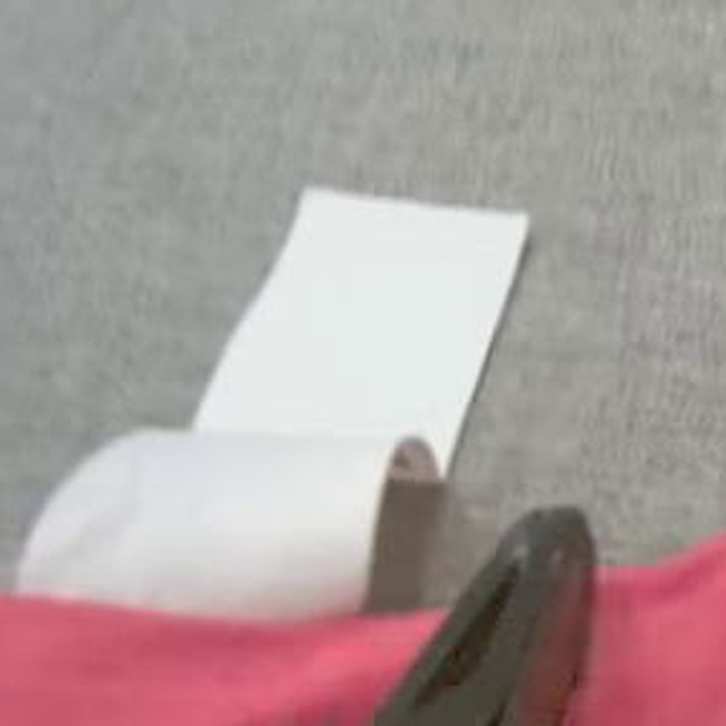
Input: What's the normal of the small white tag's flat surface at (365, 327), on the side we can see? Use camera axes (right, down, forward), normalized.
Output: (-0.25, -0.60, -0.76)
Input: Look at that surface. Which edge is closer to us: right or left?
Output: right
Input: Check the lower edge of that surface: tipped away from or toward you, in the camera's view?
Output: toward
